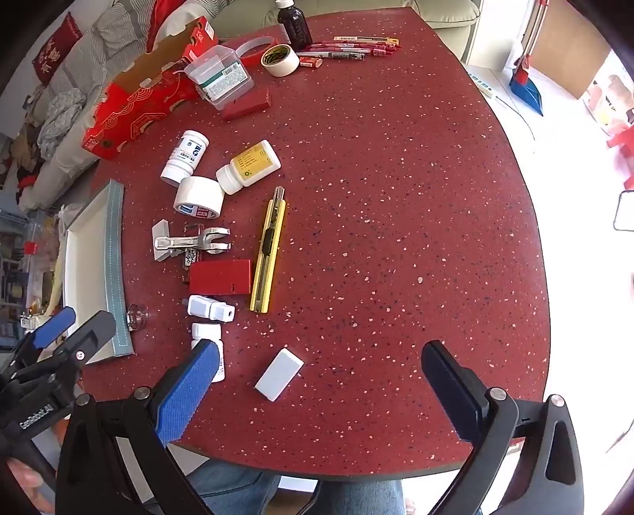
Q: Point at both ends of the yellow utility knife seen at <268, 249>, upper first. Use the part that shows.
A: <282, 186> and <258, 312>
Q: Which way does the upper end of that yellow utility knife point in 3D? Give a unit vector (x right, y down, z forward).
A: x=0.16, y=-0.97, z=0.18
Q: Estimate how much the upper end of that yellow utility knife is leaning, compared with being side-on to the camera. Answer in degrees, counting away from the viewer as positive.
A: 11
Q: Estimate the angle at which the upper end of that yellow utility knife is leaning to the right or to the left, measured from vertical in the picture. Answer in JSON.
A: {"direction": "right", "degrees": 11}
